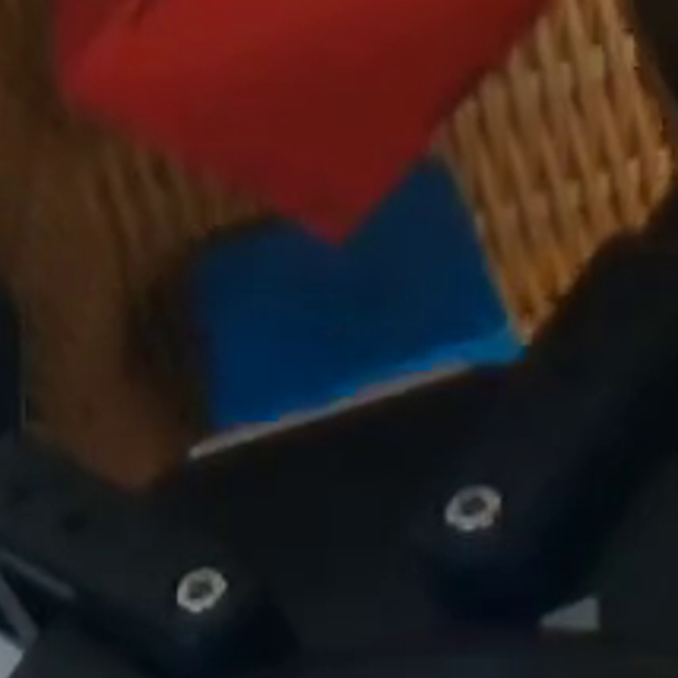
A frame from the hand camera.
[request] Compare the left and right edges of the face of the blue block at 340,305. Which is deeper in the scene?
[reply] Left.
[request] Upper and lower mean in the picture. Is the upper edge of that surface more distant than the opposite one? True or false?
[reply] True.
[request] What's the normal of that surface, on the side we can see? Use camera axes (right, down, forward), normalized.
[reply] (-0.34, -0.68, -0.65)
